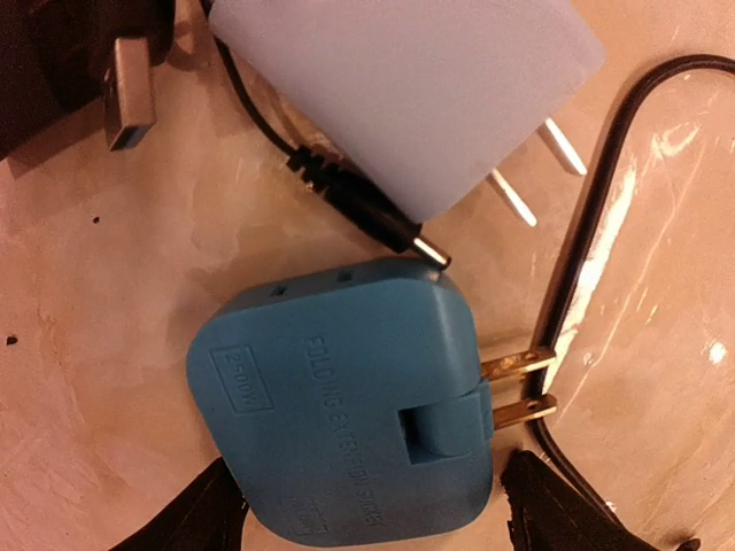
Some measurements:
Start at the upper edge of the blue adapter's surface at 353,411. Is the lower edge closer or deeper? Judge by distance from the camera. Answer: deeper
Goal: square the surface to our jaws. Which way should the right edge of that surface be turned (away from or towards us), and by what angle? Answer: turn it 3 deg away from us
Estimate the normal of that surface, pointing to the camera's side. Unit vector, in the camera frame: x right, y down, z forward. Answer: x=-0.05, y=0.25, z=-0.97
